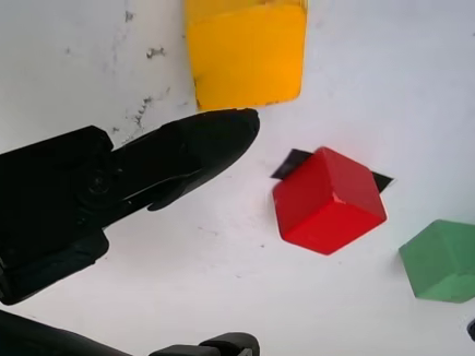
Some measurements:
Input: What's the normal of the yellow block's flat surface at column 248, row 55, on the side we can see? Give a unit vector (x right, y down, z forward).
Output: (0.11, 0.73, -0.67)
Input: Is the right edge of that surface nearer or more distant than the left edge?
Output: More distant.
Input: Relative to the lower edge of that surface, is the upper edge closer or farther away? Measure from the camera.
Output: Closer.
